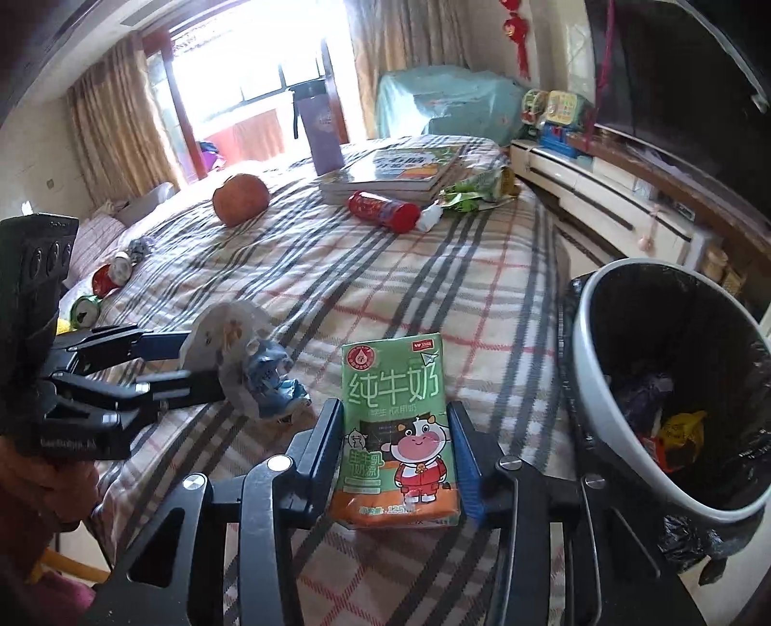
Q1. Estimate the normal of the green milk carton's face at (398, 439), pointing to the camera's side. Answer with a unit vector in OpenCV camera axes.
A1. [-0.20, -0.70, -0.68]

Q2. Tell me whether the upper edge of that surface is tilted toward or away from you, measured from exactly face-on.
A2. away from me

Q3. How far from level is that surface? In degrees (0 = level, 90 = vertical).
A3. 1 deg

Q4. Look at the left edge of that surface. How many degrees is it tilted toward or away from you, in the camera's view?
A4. away from me by 10 deg

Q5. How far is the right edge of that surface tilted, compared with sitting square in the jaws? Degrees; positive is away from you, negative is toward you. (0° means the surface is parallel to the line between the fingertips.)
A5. -11

